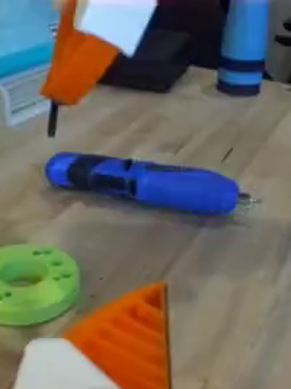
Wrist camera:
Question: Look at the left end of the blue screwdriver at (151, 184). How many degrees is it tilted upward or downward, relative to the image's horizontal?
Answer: Upward by 9°

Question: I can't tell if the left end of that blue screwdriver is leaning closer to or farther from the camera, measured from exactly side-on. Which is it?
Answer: Farther from the camera

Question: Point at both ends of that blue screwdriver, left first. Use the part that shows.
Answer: (45, 166) and (255, 201)

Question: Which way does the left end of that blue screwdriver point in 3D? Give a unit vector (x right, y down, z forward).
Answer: (-0.95, -0.16, 0.28)

